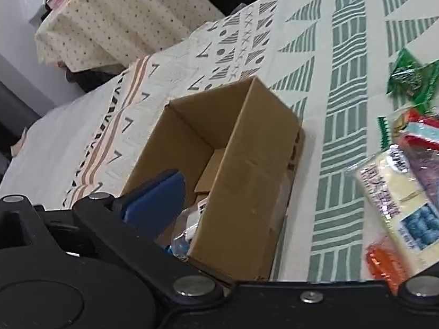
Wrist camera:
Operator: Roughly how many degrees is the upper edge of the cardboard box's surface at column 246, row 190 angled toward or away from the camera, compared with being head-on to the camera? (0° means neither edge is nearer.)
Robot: 8 deg away from the camera
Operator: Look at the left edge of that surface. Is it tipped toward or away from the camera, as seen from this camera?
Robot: toward the camera
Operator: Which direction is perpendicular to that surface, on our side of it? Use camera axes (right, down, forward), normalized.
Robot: [0.66, -0.13, -0.74]
